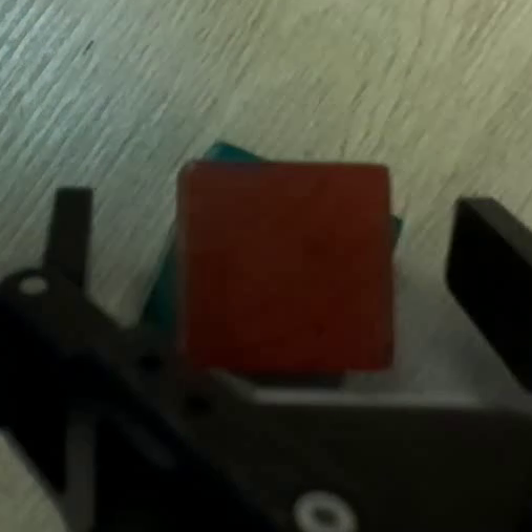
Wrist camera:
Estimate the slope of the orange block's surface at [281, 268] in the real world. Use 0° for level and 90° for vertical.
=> 2°.
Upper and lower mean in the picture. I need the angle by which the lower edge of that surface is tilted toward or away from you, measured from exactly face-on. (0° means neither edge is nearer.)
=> Toward me by 1°.
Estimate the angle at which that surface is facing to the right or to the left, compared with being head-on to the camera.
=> To the right by 10°.
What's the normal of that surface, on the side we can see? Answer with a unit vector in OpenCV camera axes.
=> (0.16, -0.01, -0.99)
